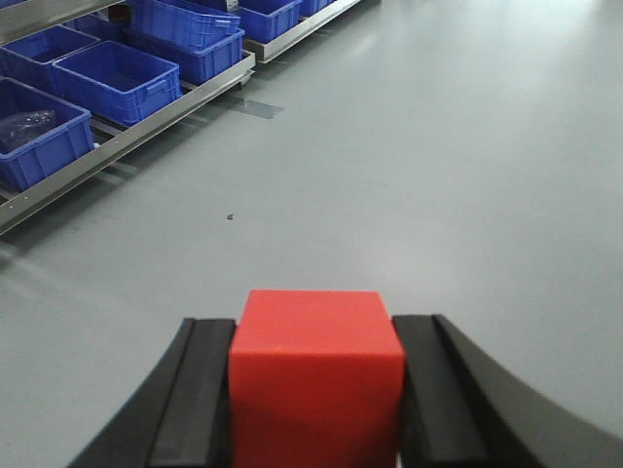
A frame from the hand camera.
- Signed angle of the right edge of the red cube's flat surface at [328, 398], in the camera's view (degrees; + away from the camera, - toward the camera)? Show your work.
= Normal (right, down, forward): x=-0.02, y=0.43, z=-0.90
Result: 0
